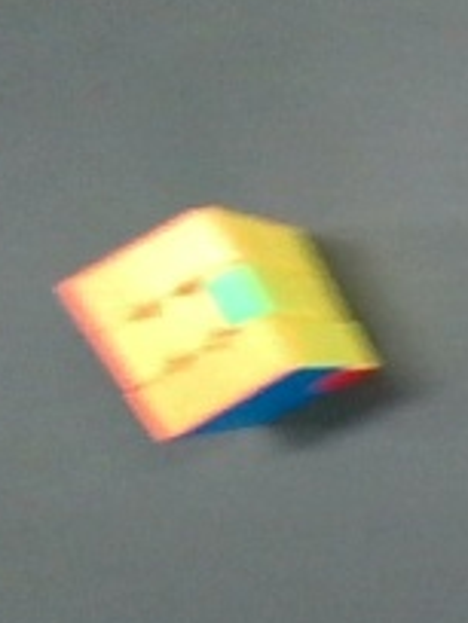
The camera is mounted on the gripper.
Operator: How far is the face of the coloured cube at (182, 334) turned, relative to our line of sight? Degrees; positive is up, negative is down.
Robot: -4
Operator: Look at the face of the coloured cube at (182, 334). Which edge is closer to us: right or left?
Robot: right
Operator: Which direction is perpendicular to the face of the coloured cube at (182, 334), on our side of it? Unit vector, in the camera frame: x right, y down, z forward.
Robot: [-0.53, 0.04, -0.85]
